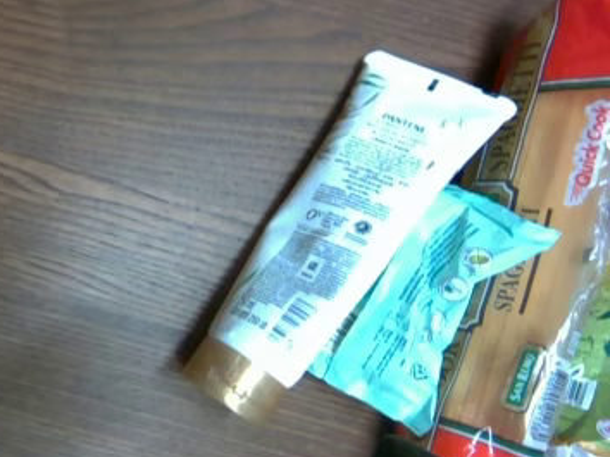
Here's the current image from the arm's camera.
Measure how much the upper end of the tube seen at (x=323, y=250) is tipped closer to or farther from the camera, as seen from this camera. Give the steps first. Ends: upper (x=448, y=74); lower (x=216, y=400)
Axis, lower to upper (right, down, forward): x=0.51, y=-0.76, z=0.40
Result: Farther by 25°.
